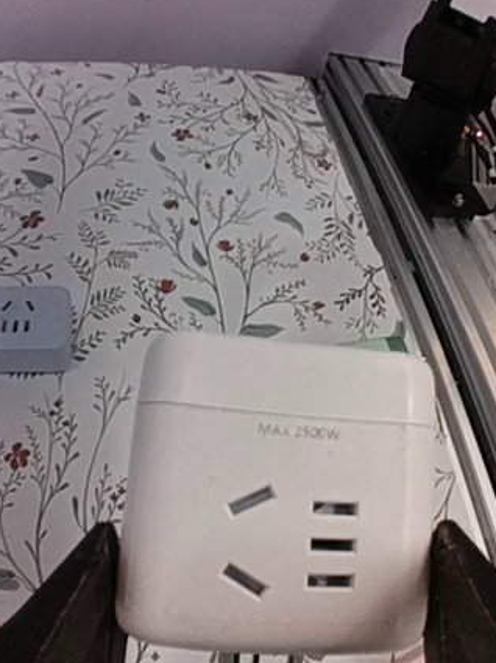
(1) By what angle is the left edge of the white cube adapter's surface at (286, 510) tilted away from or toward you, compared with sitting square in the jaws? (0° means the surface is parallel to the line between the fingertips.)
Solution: toward by 5°
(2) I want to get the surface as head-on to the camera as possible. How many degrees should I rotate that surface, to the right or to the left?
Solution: turn it left by 7°
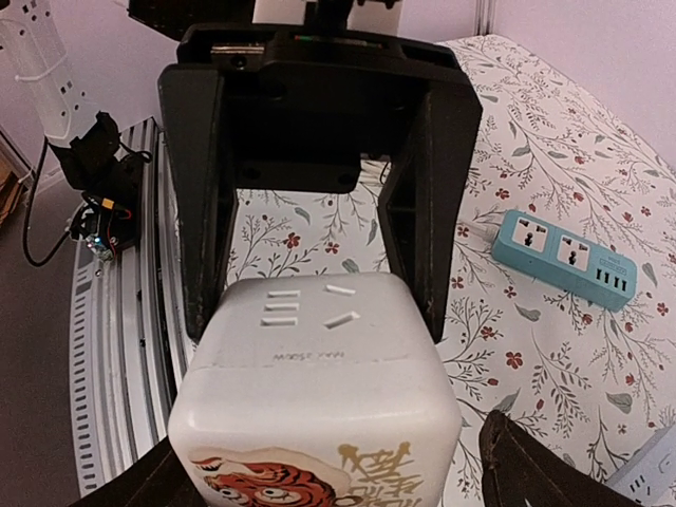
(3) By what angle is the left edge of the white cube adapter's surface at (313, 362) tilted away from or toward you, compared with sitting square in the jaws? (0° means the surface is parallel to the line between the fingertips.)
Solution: 0°
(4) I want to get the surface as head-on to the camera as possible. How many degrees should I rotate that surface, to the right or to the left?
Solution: turn it right by 5°
